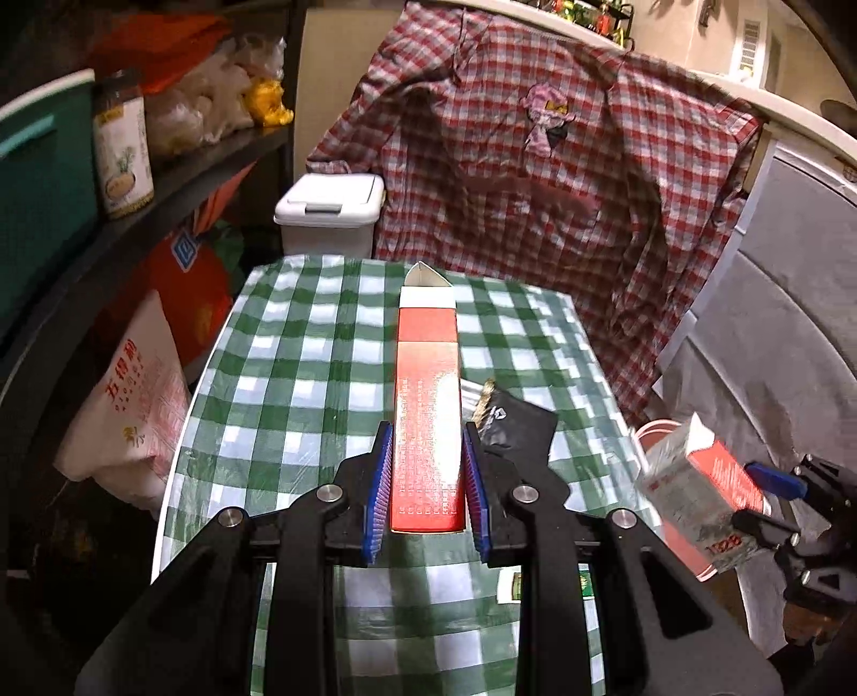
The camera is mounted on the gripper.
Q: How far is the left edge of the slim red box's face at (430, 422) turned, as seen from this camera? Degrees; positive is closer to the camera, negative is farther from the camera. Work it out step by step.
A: Normal (right, down, forward): (0.03, -0.52, -0.85)
Result: 2
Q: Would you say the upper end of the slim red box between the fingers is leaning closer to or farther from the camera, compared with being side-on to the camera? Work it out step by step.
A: Ends: upper (428, 263); lower (427, 533)
Axis, lower to upper (right, down, forward): (0.00, -0.86, 0.52)
Result: Farther.
